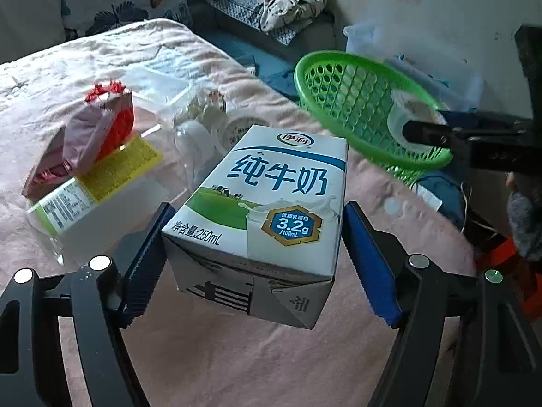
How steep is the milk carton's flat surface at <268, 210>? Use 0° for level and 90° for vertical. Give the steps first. Normal (right, down, forward): [0.05, -0.74, -0.67]
Up: [0.15, -0.57, -0.81]
Result: 14 degrees.
